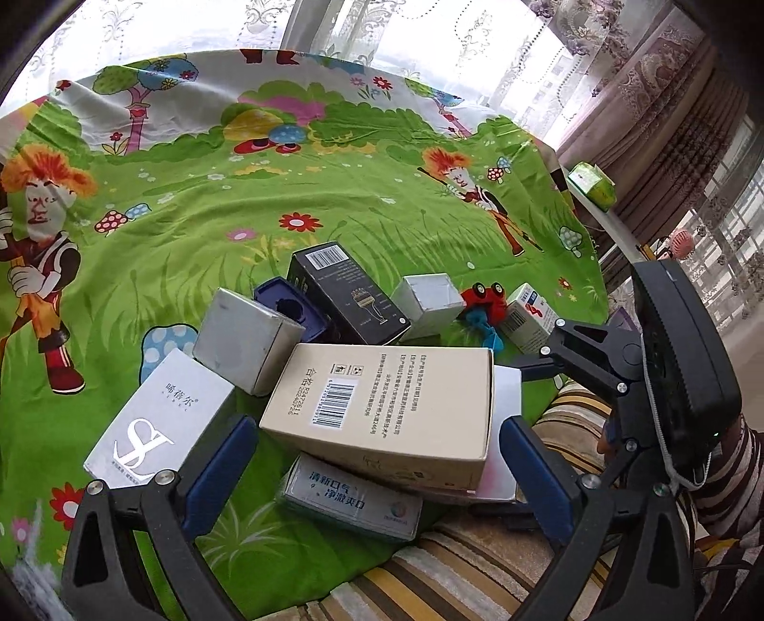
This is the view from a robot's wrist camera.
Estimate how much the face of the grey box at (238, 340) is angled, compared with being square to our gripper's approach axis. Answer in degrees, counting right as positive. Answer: -6
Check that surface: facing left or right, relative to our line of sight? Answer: Left
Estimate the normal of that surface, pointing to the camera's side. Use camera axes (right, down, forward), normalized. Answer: [-0.07, -0.16, -0.98]
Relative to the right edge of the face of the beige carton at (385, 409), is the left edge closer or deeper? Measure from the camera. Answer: Deeper
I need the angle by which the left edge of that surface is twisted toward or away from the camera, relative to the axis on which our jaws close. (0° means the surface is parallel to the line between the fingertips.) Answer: 15 deg away from the camera
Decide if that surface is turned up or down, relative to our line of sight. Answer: Up
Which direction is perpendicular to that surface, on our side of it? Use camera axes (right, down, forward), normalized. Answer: [-0.23, -0.71, -0.67]
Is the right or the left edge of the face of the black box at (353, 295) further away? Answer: The right edge
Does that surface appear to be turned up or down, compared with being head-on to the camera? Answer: Up
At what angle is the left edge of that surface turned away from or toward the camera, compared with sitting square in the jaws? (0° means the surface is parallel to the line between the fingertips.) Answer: 20 deg toward the camera
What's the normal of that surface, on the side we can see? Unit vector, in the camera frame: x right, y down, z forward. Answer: [0.37, -0.57, -0.73]
